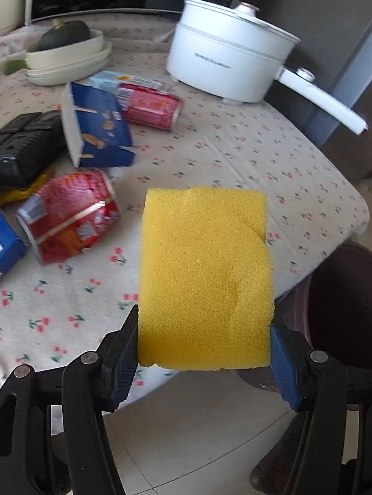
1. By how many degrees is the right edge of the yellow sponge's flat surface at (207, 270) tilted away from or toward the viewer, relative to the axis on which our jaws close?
away from the viewer by 2 degrees
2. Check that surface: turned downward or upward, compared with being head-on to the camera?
upward
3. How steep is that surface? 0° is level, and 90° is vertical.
18 degrees
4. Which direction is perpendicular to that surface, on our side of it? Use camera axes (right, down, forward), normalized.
(-0.03, -0.28, -0.96)
